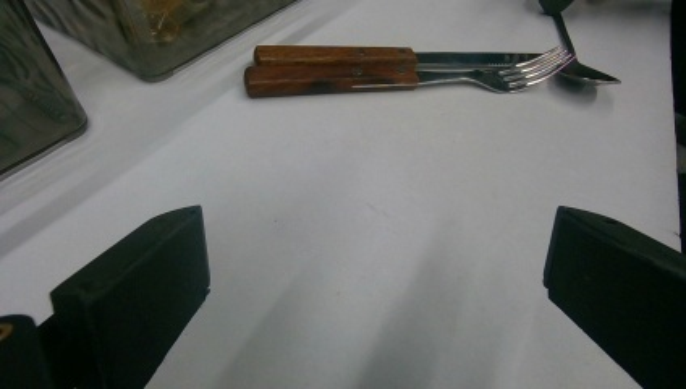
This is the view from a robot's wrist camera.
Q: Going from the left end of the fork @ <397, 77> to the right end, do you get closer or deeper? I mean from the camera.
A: Deeper.
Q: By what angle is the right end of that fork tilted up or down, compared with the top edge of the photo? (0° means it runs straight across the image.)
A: 1 degree up.
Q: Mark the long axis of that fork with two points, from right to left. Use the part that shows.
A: <570, 76> and <244, 80>
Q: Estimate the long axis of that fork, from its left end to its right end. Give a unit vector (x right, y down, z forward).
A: (0.95, -0.11, 0.29)
